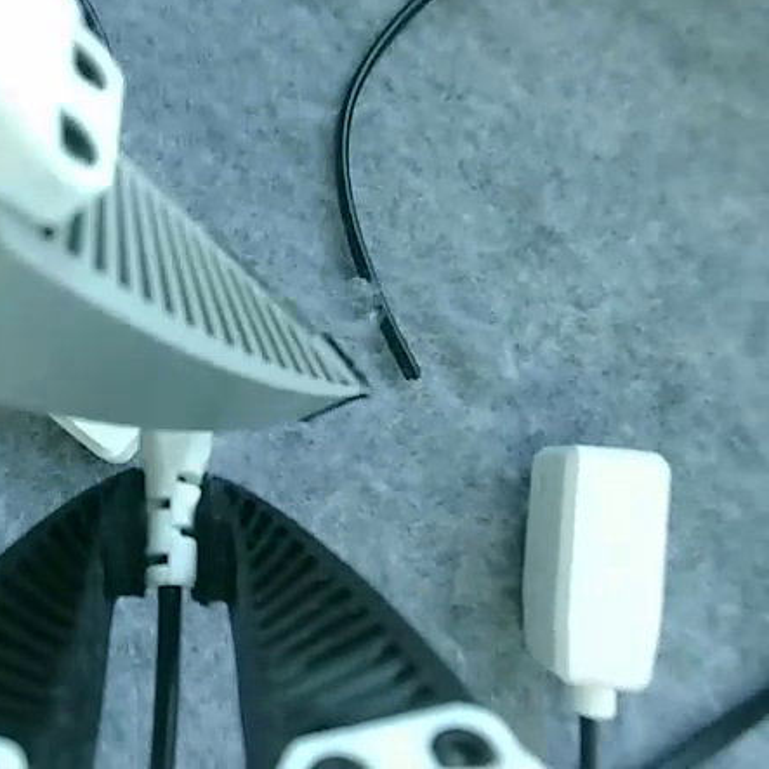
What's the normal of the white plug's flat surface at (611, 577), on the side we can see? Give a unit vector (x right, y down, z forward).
(0.14, -0.08, -0.99)
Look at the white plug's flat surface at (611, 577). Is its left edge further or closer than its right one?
closer
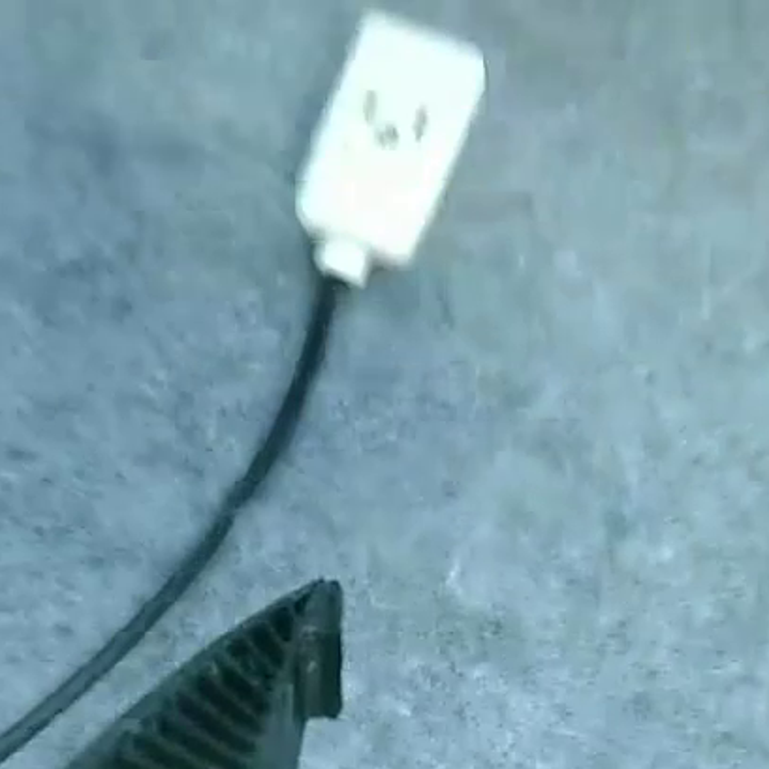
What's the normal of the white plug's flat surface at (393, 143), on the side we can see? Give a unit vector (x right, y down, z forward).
(-0.03, -0.07, -1.00)
